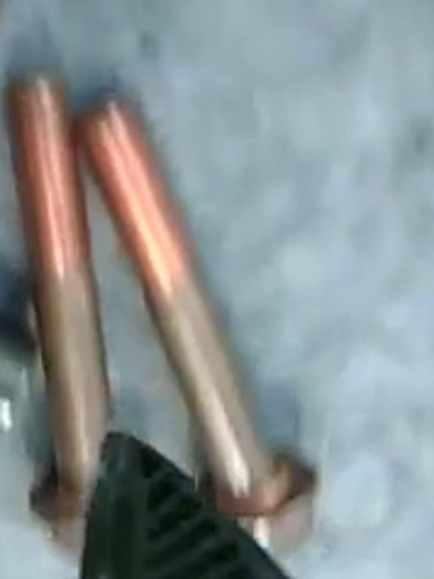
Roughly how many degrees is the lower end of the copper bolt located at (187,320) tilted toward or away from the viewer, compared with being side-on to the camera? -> Away from the viewer by 28 degrees
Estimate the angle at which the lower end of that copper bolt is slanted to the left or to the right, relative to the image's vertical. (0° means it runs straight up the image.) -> To the right by 22 degrees
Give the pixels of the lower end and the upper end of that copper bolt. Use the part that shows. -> (281,550) and (99,104)
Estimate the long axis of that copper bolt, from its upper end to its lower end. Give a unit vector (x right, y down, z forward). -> [0.32, 0.85, 0.43]
